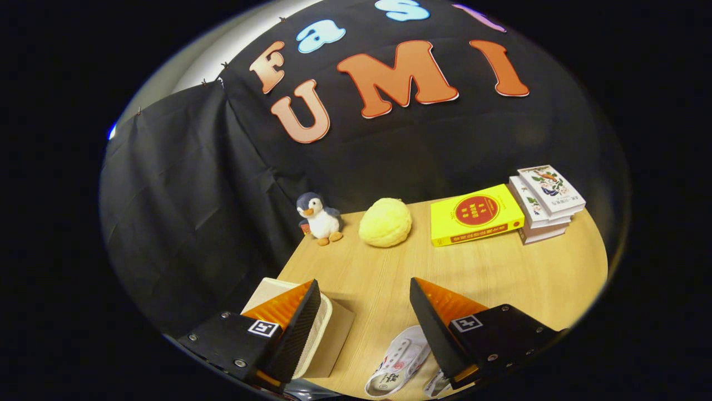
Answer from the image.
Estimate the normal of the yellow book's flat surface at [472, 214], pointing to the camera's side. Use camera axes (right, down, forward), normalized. [-0.52, -0.75, -0.41]
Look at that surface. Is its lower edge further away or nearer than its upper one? Nearer
